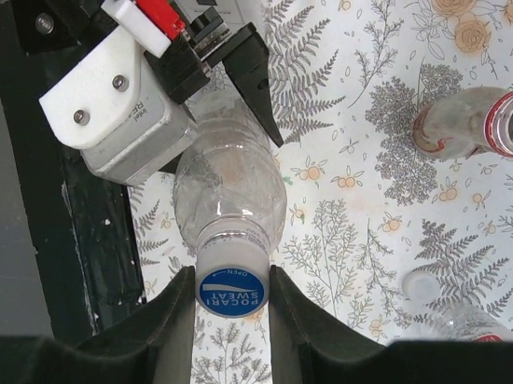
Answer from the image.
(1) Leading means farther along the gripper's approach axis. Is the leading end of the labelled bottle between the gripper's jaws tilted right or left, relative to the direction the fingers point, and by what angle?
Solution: Left by 4°.
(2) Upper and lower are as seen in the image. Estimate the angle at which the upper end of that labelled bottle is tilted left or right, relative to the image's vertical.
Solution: Left by 4°.
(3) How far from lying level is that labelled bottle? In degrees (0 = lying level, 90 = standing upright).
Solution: 55°.
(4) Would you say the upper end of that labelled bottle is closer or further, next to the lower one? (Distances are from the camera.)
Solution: Further.
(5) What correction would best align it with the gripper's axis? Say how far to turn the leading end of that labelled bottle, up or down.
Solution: Turn it up by 7°.
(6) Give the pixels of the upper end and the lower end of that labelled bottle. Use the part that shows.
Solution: column 222, row 89 and column 237, row 317
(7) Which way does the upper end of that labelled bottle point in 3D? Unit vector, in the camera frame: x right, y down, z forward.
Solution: [-0.10, -0.60, 0.79]
